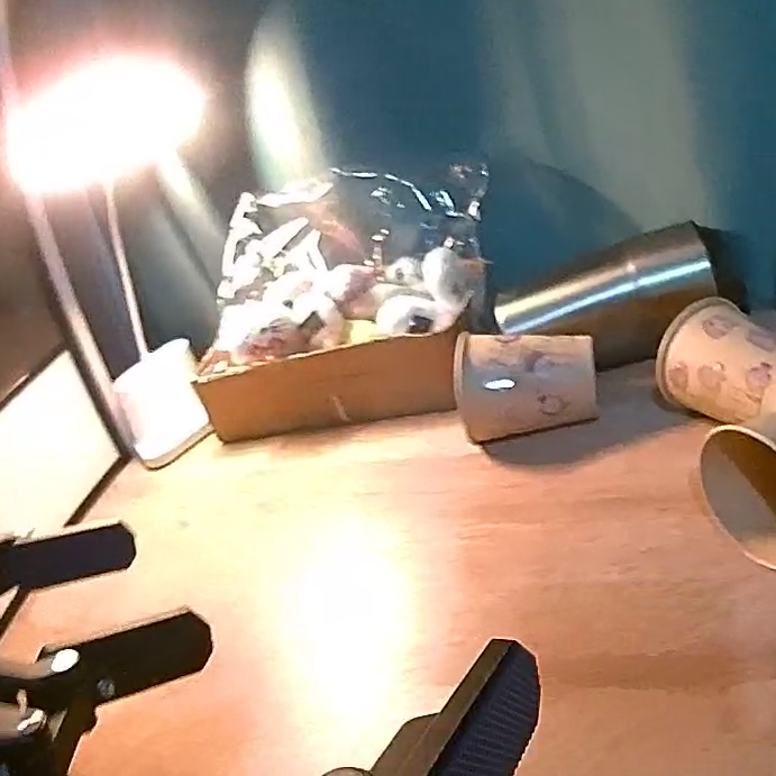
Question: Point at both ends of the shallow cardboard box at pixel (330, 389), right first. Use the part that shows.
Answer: (463, 366) and (200, 415)

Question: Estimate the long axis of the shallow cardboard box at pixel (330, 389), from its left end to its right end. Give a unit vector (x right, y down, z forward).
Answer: x=0.88, y=-0.13, z=-0.46

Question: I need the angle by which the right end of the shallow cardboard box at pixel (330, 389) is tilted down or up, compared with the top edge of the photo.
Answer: 11 degrees up

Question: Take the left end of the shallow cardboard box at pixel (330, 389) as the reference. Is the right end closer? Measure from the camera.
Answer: yes

